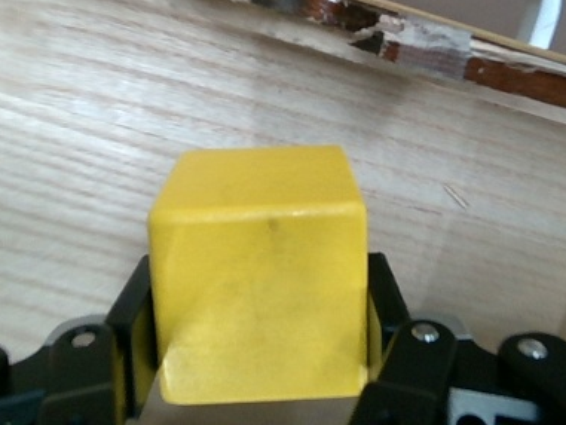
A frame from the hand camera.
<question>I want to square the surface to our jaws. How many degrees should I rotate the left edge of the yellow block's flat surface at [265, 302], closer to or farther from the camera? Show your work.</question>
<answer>Normal (right, down, forward): [0.04, 0.33, -0.94]
Line between the fingertips: [1.00, -0.01, -0.03]
Result: turn it 4° farther from the camera</answer>
